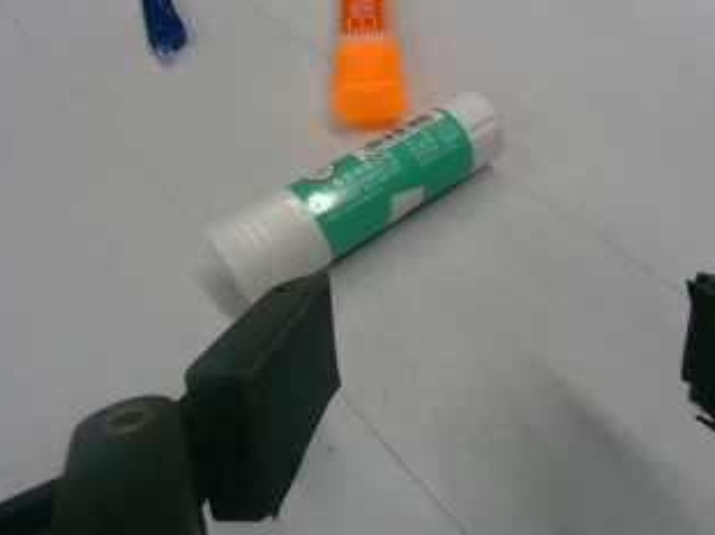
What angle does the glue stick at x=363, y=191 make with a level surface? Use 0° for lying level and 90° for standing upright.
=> 2°
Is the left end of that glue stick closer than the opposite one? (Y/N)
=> Y
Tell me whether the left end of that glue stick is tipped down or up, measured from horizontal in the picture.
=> Down
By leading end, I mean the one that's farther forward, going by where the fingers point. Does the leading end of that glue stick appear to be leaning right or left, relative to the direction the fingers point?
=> Right
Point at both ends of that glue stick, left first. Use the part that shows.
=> x=225, y=270 and x=495, y=117
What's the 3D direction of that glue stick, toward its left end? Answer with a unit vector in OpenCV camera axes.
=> (-0.82, 0.53, -0.19)
